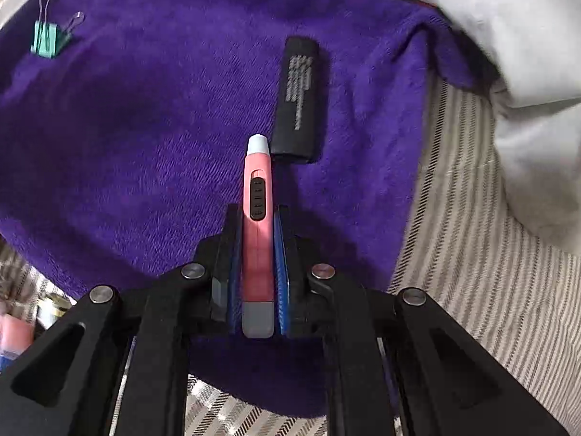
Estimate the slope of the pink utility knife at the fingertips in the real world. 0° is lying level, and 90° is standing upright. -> 5 deg
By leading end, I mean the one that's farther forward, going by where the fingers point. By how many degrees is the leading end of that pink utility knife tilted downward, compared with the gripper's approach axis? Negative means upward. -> -42
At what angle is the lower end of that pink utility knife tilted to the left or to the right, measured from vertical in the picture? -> 0 deg
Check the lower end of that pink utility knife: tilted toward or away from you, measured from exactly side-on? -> toward
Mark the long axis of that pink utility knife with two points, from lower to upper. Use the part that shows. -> (258, 338) and (258, 134)
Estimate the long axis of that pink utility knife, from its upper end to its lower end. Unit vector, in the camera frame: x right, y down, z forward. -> x=0.05, y=0.95, z=-0.30
